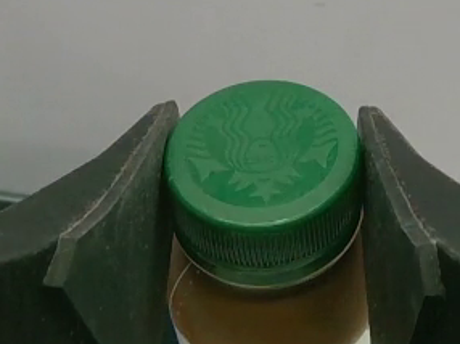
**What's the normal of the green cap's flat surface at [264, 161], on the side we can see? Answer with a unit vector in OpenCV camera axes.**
[-0.14, -0.61, -0.78]

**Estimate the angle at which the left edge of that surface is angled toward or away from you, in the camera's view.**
Away by 8°

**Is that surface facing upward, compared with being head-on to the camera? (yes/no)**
Yes

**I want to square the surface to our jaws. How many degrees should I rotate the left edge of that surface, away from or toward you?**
Turn it toward me by 4°

